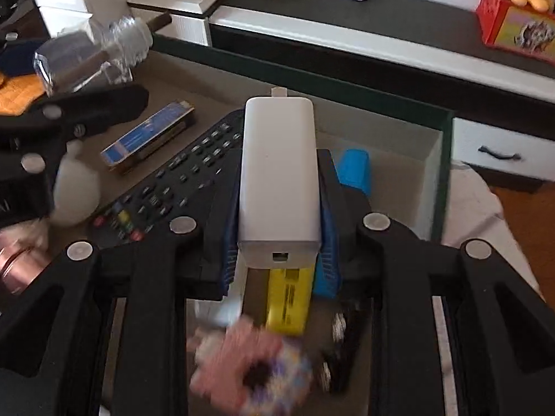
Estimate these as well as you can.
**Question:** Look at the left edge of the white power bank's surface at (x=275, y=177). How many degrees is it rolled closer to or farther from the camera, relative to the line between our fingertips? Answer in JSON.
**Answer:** {"direction": "none", "degrees": 0}

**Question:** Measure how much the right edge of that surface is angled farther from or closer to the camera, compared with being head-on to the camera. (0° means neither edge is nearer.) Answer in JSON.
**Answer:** {"direction": "none", "degrees": 0}

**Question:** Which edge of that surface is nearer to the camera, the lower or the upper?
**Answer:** the lower edge

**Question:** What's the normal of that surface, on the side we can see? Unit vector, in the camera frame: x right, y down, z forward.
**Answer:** [0.00, -0.35, -0.94]

